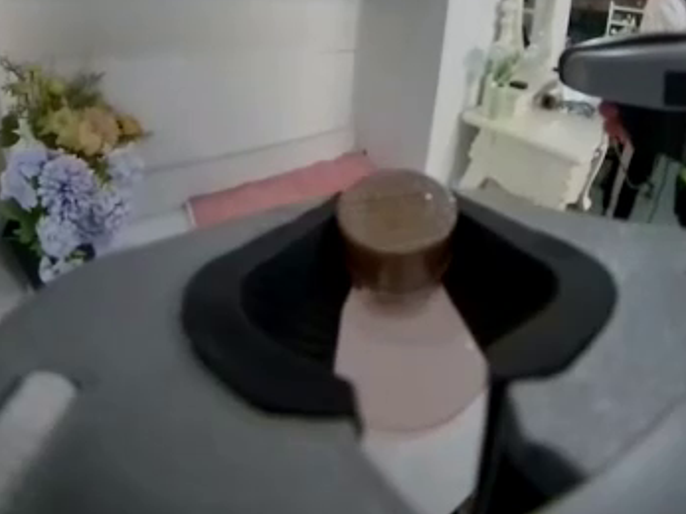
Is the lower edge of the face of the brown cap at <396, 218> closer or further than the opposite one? closer
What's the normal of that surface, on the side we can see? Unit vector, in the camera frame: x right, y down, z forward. [-0.06, -0.50, -0.87]
